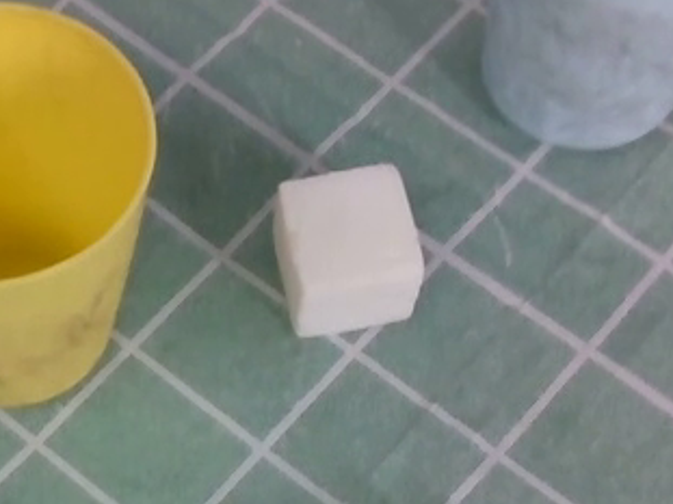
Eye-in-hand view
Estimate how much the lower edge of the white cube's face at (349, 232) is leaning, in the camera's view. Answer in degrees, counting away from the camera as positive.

-31

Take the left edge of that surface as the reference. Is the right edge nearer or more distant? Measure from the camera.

More distant.

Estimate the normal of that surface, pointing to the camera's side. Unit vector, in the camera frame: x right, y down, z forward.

x=0.13, y=-0.50, z=-0.86

